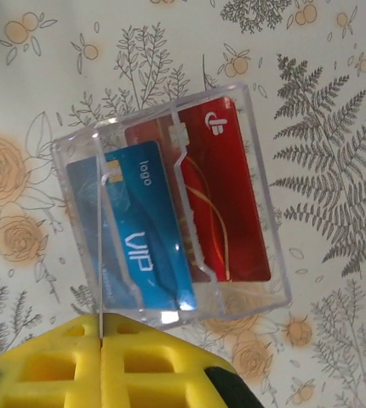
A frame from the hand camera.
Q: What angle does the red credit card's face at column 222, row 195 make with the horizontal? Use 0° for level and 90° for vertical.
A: 44°.
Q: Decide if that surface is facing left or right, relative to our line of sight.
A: Left.
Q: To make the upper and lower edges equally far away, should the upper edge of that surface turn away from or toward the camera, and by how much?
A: Turn it 13° away from the camera.
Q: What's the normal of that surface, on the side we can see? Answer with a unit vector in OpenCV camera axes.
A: (-0.32, 0.24, -0.92)
